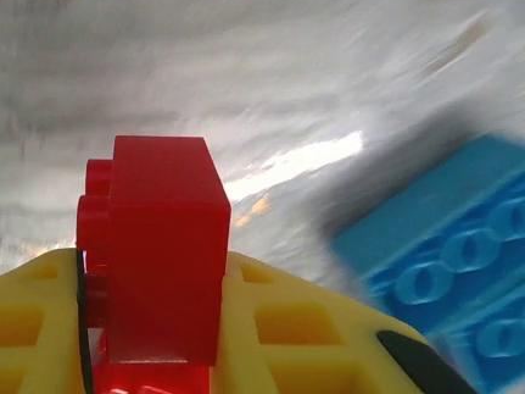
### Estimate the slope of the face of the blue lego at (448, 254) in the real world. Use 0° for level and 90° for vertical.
1°

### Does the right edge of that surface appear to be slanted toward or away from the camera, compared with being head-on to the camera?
away

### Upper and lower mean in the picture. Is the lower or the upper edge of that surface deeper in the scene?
lower

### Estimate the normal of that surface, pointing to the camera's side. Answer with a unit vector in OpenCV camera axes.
(0.36, 0.39, -0.85)

